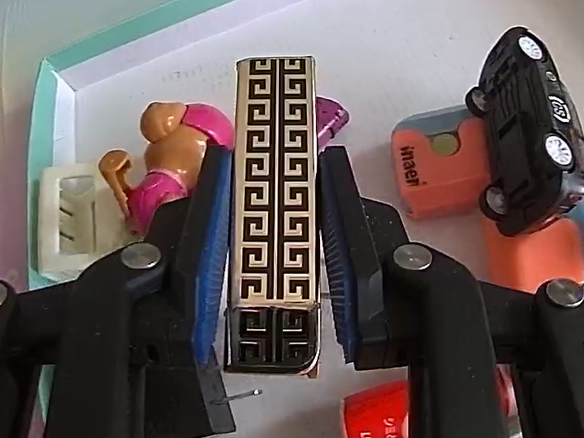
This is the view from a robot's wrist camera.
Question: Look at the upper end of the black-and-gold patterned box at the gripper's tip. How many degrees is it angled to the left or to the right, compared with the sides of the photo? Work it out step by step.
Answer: Ends: upper (x=279, y=55); lower (x=272, y=374)
Result: 1 degree right

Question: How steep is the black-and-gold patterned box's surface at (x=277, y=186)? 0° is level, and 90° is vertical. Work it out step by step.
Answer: Normal (right, down, forward): (0.01, -0.30, -0.95)
Up: (-0.21, -0.37, -0.91)
Result: 14 degrees

